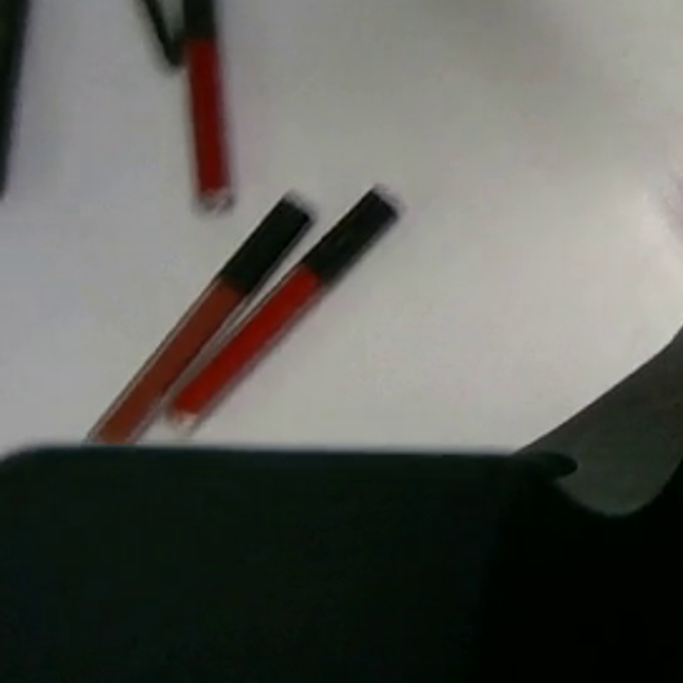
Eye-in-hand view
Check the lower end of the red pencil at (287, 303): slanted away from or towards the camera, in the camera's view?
Away from the camera
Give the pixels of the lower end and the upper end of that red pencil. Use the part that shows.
(172, 420) and (389, 198)
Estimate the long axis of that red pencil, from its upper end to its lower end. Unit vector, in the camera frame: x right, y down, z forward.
x=-0.65, y=0.74, z=0.17
